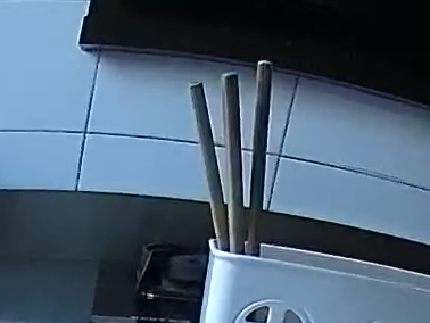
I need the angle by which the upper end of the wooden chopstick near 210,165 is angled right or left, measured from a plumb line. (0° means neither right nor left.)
left by 19°
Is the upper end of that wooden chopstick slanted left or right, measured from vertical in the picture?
left
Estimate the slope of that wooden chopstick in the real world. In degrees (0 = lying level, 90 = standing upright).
66°
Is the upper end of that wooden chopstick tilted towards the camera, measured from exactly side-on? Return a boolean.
true
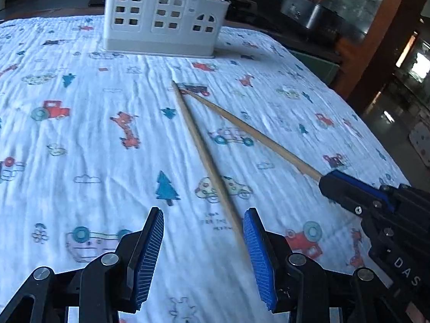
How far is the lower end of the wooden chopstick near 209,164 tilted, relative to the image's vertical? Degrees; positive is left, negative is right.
-25
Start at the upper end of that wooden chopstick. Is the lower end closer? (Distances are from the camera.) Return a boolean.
true
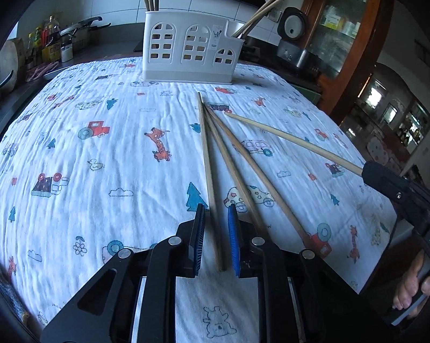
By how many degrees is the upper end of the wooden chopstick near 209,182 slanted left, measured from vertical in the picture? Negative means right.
7
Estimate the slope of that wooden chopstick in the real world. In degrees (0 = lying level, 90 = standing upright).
2°
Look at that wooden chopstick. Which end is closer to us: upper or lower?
lower
